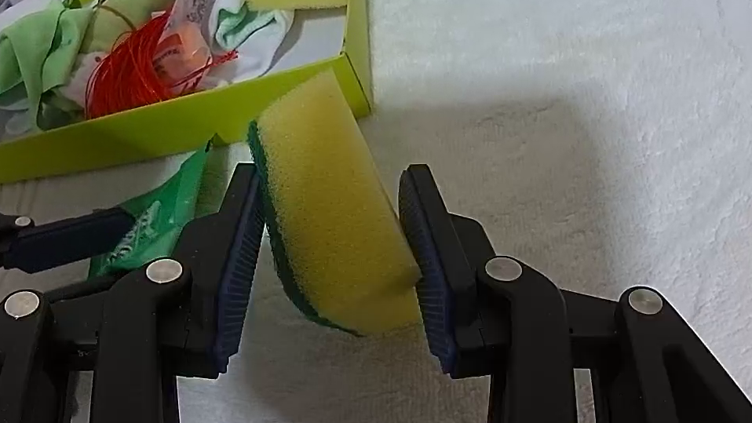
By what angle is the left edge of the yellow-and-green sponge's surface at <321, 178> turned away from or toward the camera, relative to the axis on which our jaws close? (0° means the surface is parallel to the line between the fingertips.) away by 22°
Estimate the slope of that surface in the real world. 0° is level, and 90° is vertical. 4°
